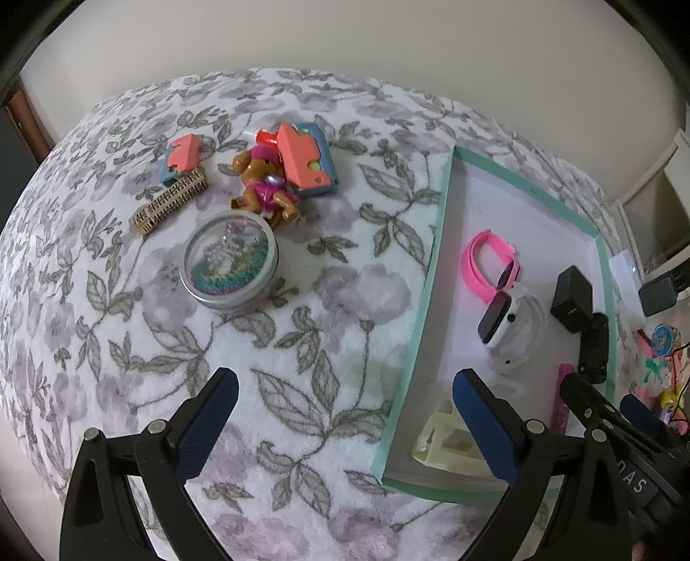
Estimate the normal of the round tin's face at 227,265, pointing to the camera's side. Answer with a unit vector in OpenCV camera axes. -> [0.04, -0.46, -0.89]
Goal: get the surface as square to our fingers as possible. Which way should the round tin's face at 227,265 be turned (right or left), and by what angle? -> turn it 1° left
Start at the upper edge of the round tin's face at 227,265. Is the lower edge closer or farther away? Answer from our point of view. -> closer
